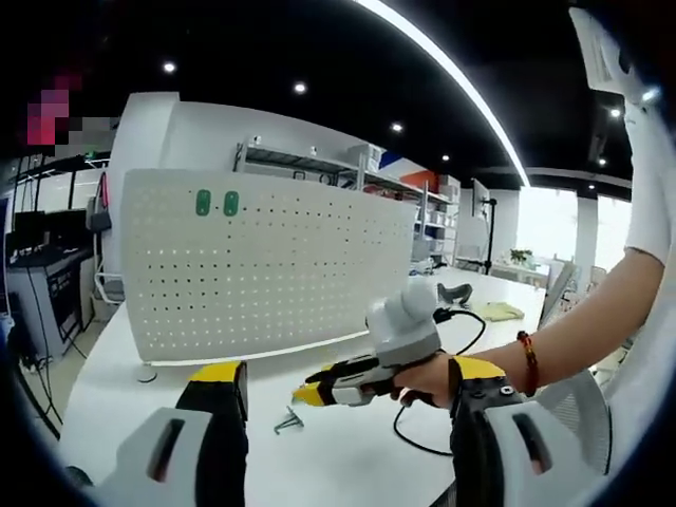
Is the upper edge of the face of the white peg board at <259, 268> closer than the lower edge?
yep
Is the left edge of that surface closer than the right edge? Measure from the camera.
yep
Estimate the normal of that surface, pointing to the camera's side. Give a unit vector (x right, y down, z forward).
x=0.55, y=0.16, z=-0.82
